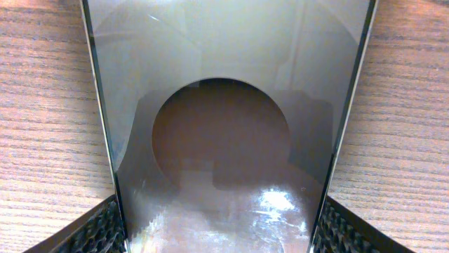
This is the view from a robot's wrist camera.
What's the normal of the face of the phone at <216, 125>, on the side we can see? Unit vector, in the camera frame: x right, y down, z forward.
(0.00, 0.31, -0.95)
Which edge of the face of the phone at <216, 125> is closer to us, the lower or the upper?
Upper.
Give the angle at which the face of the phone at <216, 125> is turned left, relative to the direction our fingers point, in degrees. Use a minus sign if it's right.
-1
